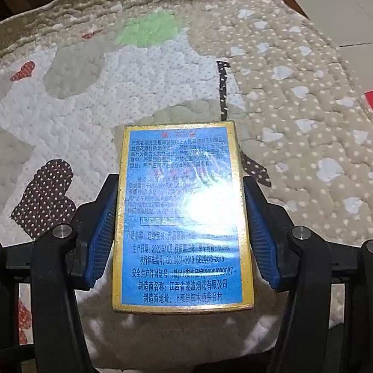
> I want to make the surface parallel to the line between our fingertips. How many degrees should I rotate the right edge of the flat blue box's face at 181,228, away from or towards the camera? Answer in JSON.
{"turn": "away", "degrees": 2}
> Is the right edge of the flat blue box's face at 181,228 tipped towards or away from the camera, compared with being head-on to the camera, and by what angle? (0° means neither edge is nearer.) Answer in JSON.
{"direction": "towards", "degrees": 1}
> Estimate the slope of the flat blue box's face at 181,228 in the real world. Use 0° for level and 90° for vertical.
12 degrees.
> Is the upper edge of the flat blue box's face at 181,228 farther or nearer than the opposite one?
Farther.
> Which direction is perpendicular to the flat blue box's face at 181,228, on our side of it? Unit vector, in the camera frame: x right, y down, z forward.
x=-0.01, y=-0.35, z=-0.94
